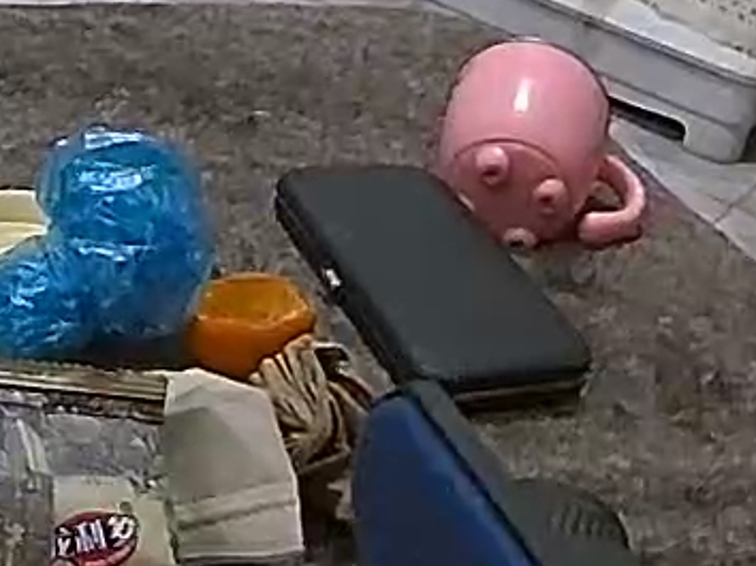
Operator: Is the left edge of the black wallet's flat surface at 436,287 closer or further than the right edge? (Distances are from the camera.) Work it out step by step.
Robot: Normal (right, down, forward): x=0.22, y=-0.84, z=-0.50
Result: Closer
